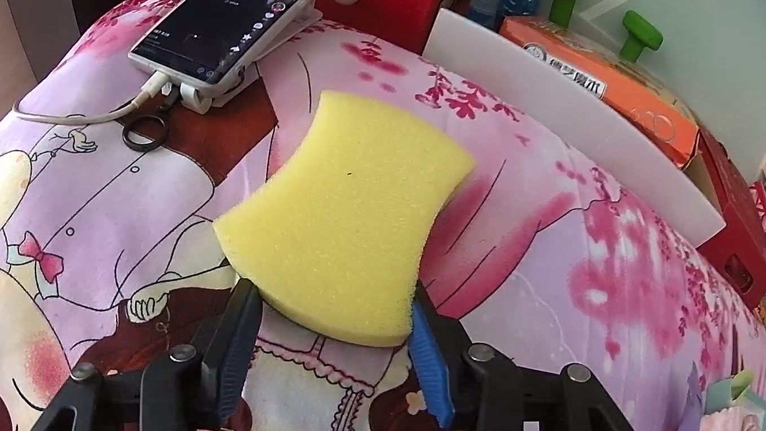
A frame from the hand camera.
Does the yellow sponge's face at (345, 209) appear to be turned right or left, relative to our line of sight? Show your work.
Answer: Normal (right, down, forward): (0.25, -0.44, -0.86)
Result: Right
